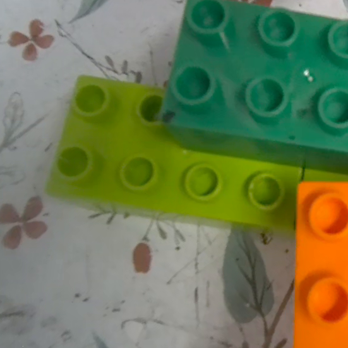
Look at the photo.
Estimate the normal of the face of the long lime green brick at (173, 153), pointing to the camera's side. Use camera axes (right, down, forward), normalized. (-0.39, -0.18, -0.90)
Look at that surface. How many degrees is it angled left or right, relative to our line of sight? Left by 24 degrees
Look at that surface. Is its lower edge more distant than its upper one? No
